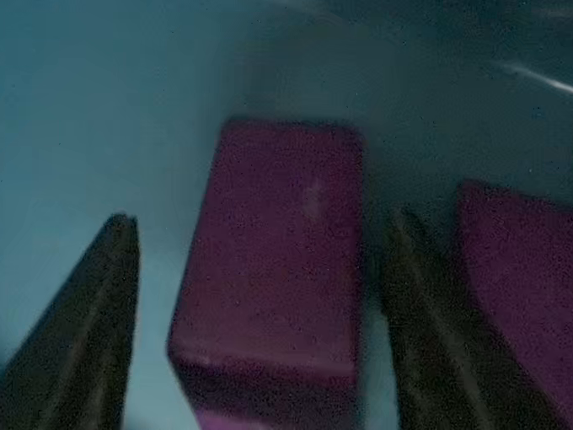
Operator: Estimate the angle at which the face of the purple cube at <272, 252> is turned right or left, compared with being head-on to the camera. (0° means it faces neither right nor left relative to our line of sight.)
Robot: 3 degrees left.
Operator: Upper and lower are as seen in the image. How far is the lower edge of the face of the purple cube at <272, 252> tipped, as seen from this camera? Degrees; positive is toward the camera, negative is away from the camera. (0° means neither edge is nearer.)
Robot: 22
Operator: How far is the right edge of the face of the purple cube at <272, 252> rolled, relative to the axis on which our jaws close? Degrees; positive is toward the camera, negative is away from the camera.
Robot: 3
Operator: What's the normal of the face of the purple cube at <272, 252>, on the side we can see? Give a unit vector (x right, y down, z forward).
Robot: x=-0.03, y=-0.41, z=-0.91
